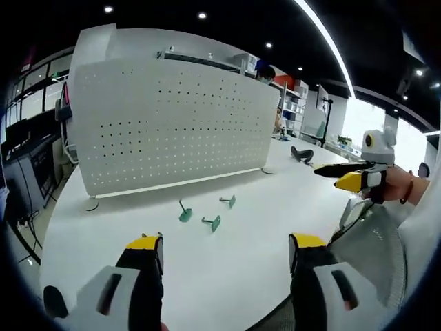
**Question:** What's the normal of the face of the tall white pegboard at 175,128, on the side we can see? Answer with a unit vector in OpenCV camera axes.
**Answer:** (0.53, 0.40, -0.75)

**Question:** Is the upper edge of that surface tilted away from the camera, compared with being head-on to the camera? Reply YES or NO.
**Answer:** NO

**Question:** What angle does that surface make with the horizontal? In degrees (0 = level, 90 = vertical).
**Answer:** 89 deg

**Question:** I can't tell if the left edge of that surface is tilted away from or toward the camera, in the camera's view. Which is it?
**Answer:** Toward

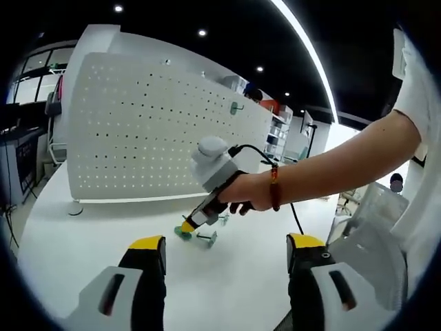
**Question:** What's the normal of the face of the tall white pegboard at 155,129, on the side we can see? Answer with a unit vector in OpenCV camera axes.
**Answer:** (0.61, 0.33, -0.72)

